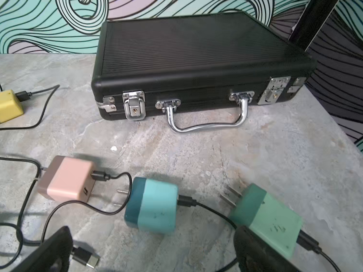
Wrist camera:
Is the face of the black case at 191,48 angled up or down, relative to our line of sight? Up
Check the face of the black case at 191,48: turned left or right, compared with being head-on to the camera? Right
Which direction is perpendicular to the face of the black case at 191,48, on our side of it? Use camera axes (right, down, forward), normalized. (0.14, -0.65, -0.75)
